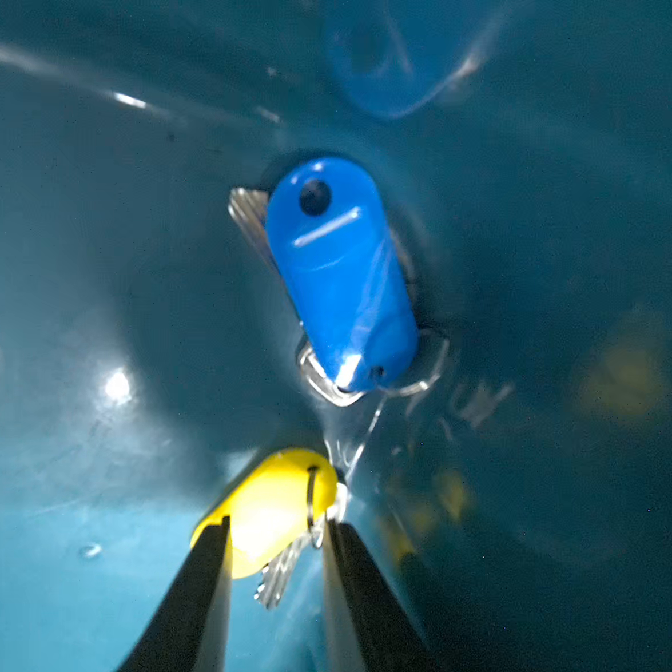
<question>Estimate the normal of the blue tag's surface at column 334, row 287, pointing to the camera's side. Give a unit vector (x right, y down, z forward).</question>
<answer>(0.27, 0.53, -0.80)</answer>
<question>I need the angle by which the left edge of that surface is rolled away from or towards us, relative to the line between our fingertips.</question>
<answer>7° towards</answer>
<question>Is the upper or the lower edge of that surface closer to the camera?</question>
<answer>Upper</answer>
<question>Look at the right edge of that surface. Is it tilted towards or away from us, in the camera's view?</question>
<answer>Away</answer>
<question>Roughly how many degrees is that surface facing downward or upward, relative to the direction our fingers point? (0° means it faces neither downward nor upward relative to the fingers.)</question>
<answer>5° down</answer>
